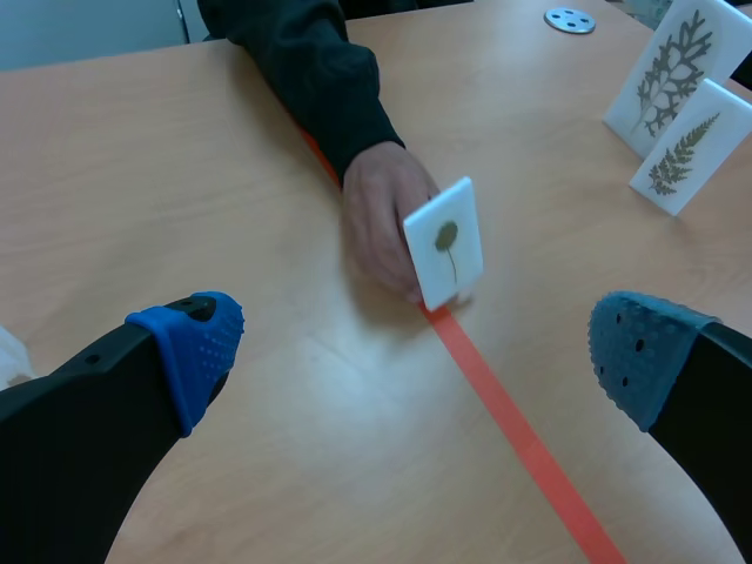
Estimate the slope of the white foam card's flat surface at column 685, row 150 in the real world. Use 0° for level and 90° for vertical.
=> 84 deg.
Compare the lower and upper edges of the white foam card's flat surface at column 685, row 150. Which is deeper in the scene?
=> Lower.
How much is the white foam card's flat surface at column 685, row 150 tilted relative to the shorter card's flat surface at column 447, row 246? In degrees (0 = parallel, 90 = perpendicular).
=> 85 deg.
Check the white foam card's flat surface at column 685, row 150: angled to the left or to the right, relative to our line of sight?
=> Left.
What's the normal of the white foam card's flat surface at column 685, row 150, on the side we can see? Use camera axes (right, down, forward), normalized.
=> [-0.77, 0.41, -0.49]
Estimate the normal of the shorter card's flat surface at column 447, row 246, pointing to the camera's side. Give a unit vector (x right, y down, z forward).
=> [0.56, 0.40, -0.73]
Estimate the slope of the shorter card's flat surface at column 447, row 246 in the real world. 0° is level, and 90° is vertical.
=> 66 deg.
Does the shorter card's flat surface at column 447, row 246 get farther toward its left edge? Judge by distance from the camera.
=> No.
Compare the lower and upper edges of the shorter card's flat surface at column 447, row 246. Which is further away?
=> Lower.
